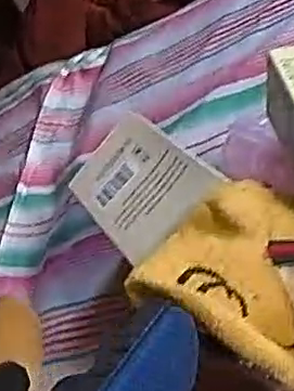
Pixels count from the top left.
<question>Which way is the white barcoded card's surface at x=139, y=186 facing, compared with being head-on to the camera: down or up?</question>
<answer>Up</answer>
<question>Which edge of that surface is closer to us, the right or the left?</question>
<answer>Right</answer>
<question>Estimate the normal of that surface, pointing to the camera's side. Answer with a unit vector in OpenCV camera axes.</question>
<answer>[-0.65, -0.52, -0.55]</answer>
